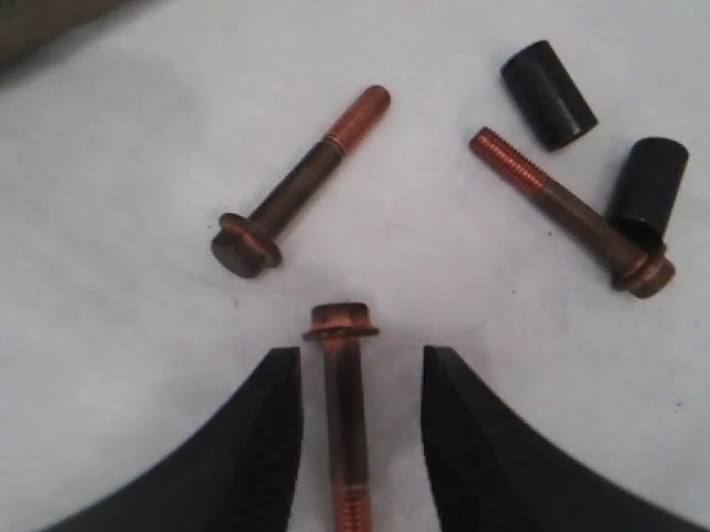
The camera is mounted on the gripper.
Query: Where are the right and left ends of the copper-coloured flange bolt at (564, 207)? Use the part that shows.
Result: (662, 288) and (476, 134)
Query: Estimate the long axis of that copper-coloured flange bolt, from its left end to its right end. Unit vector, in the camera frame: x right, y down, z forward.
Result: (0.74, 0.67, -0.07)
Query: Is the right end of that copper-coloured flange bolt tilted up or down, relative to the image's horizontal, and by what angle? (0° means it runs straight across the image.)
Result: 40° down
